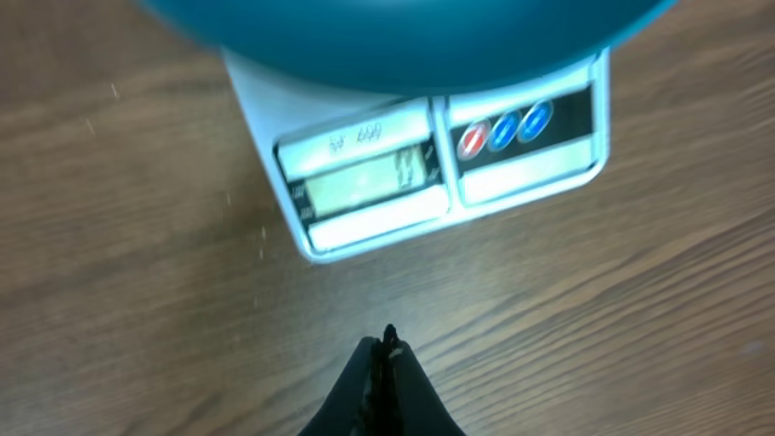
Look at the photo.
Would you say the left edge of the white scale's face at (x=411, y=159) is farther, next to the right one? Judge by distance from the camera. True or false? false
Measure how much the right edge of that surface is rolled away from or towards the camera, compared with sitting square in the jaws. 8 degrees away
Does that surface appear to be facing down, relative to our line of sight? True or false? true
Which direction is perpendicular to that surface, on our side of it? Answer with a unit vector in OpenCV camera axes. (0.14, 0.40, -0.90)
